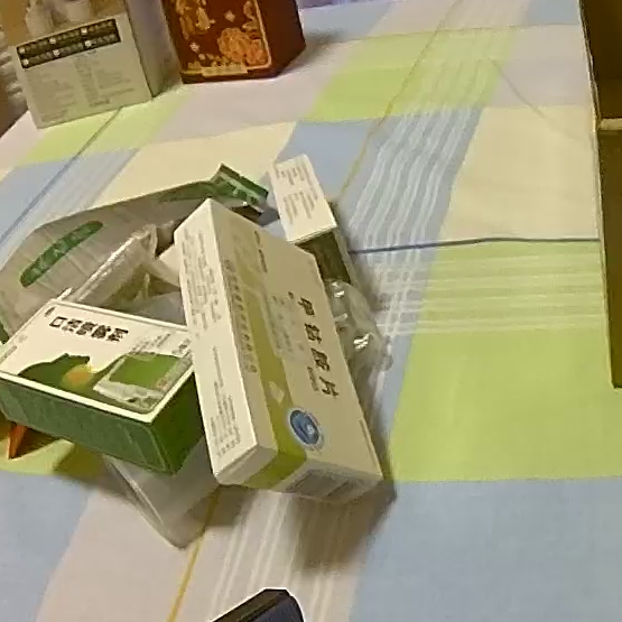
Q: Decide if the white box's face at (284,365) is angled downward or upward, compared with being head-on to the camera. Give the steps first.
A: Normal (right, down, forward): x=0.69, y=-0.55, z=-0.48
Result: up
